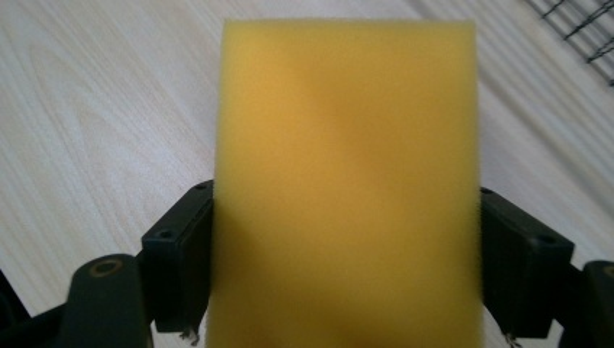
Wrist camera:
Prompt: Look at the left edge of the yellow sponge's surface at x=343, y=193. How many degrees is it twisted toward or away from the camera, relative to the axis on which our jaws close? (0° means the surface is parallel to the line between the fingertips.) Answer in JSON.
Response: {"direction": "away", "degrees": 2}

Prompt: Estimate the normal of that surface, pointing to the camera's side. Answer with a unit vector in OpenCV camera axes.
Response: (-0.02, -0.05, -1.00)

